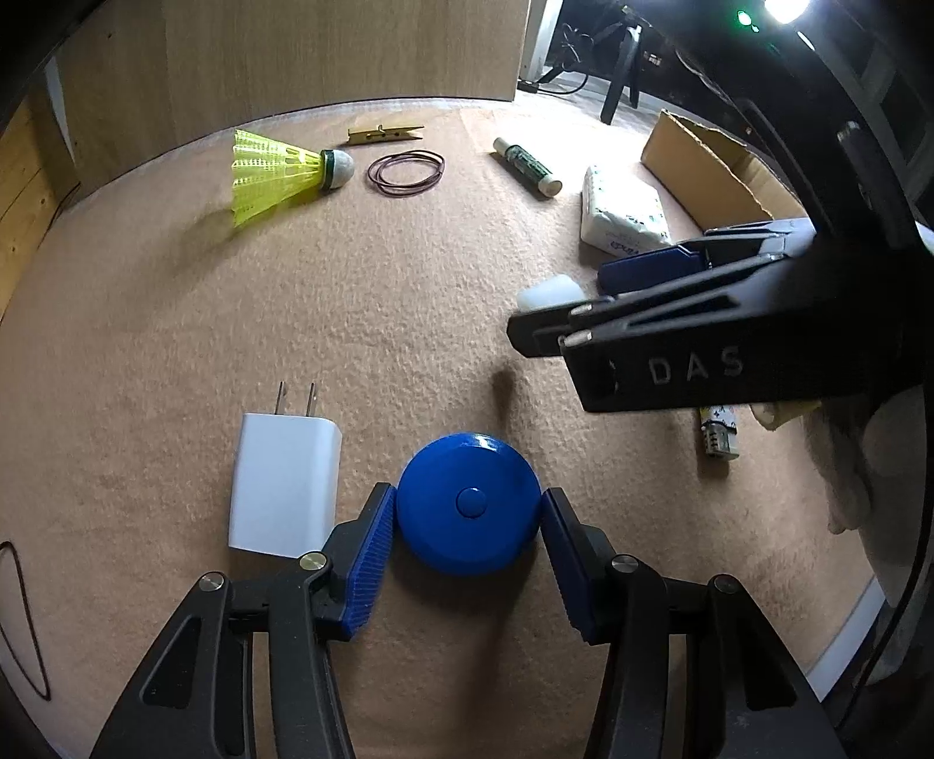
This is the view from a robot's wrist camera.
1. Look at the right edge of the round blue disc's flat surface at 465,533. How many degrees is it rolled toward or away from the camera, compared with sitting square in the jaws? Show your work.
Normal (right, down, forward): (0.06, -0.40, -0.91)
Line between the fingertips: (1.00, 0.01, 0.01)
Result: away from the camera by 3°
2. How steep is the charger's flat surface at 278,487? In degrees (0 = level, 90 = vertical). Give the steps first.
Normal (right, down, forward): (0.15, -0.43, -0.89)
Up: (0.12, -0.44, -0.89)
Result: 1°
